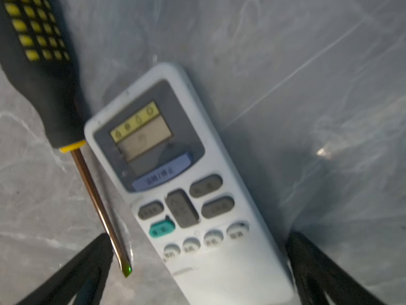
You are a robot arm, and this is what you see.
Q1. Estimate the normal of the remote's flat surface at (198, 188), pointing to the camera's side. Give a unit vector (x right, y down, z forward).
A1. [-0.22, 0.33, -0.92]

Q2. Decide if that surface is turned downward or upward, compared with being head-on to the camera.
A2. Down

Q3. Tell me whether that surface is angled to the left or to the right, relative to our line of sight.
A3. Left

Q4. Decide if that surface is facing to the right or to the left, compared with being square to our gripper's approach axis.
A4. Left

